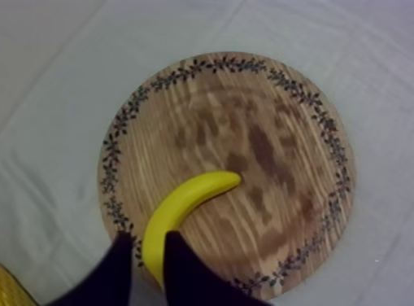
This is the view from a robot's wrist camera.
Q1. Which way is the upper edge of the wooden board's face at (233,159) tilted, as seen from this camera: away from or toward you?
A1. Away

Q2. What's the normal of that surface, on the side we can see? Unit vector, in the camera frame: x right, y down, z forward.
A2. x=-0.10, y=-0.27, z=-0.96

